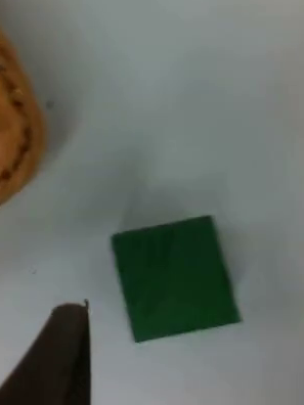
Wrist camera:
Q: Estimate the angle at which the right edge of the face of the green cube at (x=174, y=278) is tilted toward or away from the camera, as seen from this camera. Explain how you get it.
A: Normal (right, down, forward): (0.03, -0.19, -0.98)
Result: 4° away from the camera.
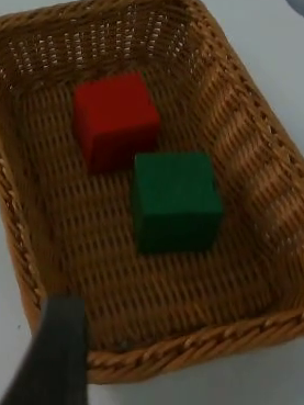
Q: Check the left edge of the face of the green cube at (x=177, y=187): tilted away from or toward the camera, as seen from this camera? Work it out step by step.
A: Normal (right, down, forward): (0.11, -0.56, -0.82)
Result: Toward the camera.
